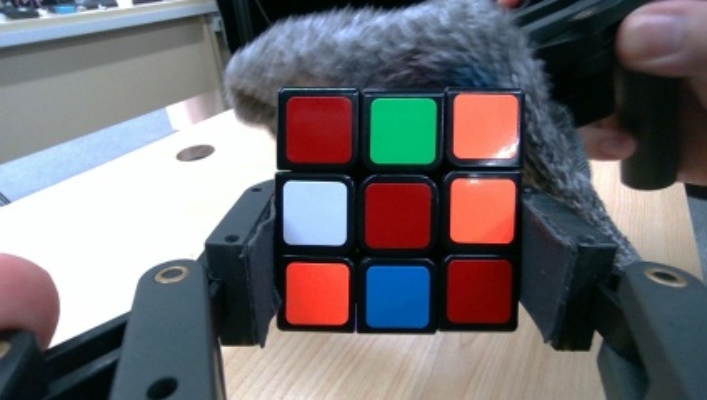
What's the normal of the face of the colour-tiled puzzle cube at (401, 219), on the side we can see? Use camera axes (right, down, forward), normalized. x=-0.05, y=0.05, z=-1.00
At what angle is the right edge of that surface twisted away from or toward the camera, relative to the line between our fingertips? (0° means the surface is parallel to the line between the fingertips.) 3 degrees toward.
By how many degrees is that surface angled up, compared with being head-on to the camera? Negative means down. -6
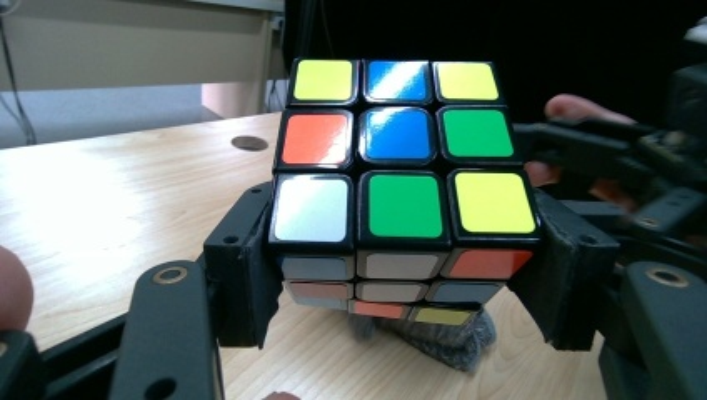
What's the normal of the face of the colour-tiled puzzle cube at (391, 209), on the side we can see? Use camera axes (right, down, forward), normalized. x=-0.02, y=-0.41, z=-0.91
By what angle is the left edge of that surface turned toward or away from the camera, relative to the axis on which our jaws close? 1 degree away.
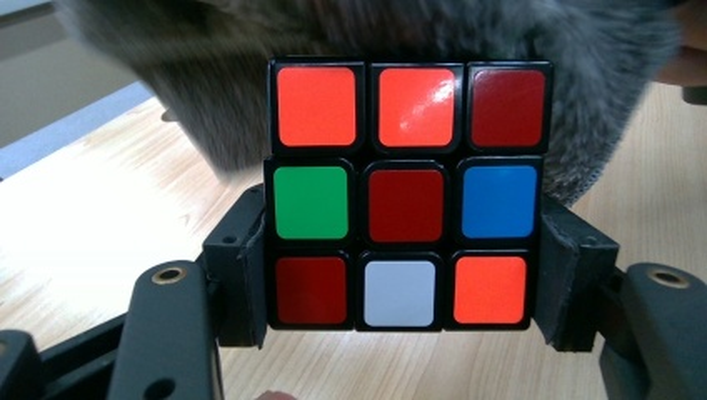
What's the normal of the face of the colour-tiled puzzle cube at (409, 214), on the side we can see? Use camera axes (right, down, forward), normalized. x=-0.03, y=0.15, z=-0.99
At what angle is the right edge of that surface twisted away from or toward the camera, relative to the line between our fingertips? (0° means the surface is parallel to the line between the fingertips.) 2 degrees toward.
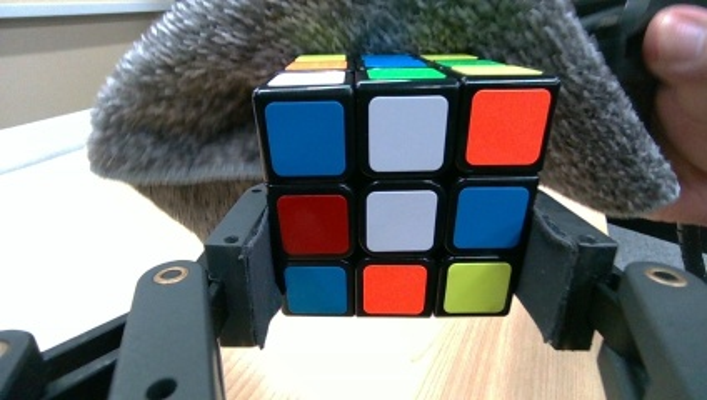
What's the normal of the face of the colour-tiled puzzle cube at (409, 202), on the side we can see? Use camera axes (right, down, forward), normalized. x=-0.01, y=0.42, z=-0.91
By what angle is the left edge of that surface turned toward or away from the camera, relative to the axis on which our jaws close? 0 degrees.
